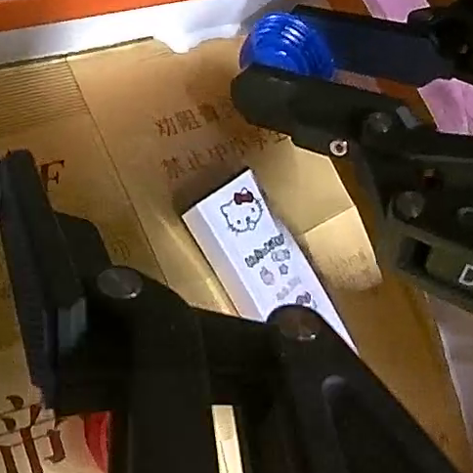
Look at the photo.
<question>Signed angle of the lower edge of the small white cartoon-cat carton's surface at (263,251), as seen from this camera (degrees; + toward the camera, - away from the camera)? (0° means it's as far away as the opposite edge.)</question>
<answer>18</answer>
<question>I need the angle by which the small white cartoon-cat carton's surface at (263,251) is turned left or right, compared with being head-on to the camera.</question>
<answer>Right by 34 deg</answer>
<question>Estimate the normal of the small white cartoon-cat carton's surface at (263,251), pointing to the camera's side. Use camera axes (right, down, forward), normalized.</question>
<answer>(0.50, -0.28, -0.82)</answer>
